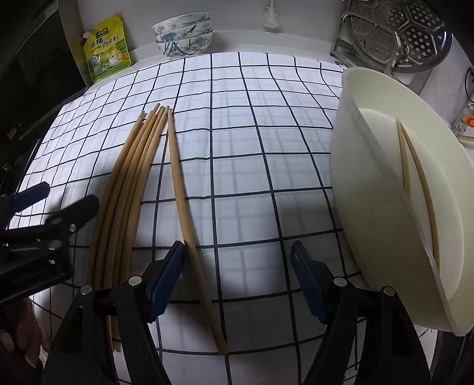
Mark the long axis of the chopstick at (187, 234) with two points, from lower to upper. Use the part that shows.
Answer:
(224, 354) and (169, 110)
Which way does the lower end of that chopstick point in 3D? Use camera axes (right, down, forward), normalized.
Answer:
[0.30, 0.84, -0.45]
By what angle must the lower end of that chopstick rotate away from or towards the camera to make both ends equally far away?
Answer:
Turn it away from the camera by 31°
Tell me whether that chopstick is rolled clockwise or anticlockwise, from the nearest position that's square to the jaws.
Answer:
Anticlockwise
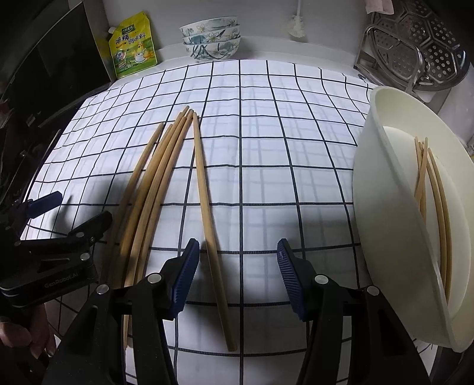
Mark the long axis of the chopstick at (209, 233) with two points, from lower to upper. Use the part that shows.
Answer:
(233, 351) and (195, 112)
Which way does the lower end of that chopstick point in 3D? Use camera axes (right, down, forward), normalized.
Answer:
[0.20, 0.84, -0.50]
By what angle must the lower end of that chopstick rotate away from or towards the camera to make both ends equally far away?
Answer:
Turn it away from the camera by 31°
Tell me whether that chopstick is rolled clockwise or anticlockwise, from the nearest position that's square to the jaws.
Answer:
Anticlockwise
